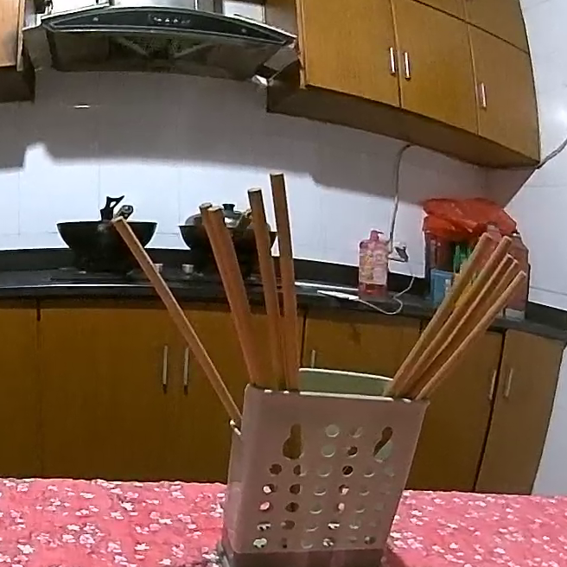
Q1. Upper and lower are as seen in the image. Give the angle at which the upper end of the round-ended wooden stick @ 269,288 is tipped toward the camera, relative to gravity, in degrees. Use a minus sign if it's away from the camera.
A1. 21

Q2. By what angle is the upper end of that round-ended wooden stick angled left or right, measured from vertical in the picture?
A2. 7 degrees left

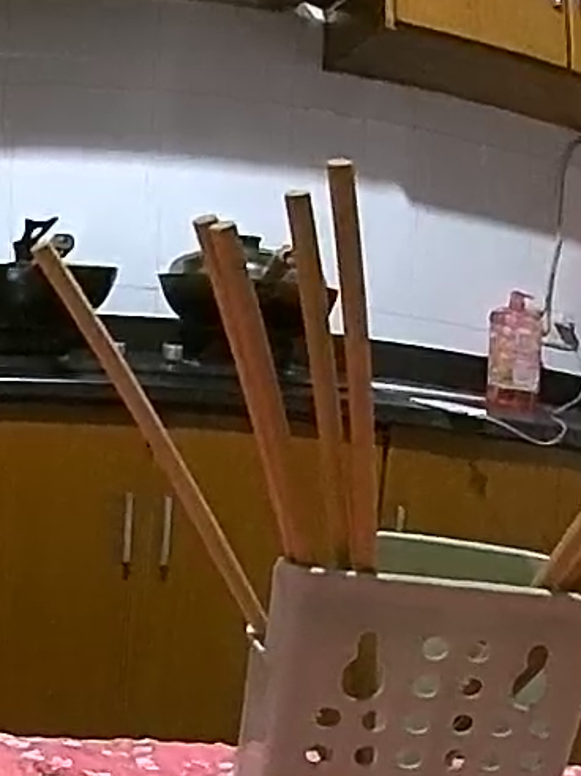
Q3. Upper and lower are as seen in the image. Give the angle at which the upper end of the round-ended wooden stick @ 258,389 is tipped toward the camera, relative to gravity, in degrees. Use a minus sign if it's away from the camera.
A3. 28

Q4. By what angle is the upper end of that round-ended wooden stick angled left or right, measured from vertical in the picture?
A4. 13 degrees left

